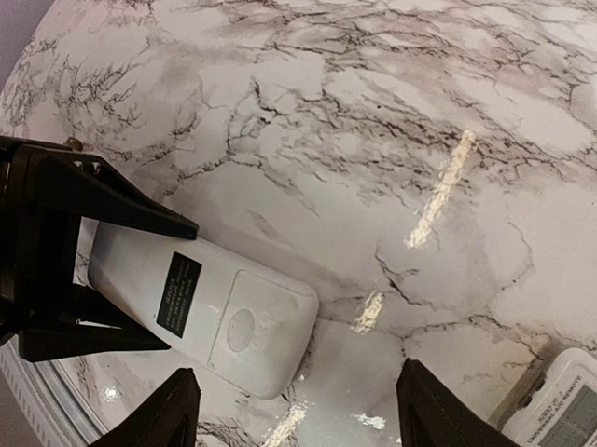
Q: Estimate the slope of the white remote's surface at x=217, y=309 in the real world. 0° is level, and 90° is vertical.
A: 2 deg
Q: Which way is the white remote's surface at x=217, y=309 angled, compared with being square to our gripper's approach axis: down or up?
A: Up
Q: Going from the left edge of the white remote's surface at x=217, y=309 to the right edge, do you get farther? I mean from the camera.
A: No
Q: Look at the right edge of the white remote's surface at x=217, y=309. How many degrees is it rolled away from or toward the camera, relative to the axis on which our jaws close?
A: 19 deg toward
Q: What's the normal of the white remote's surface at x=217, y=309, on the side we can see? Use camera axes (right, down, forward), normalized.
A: (-0.31, -0.10, -0.95)
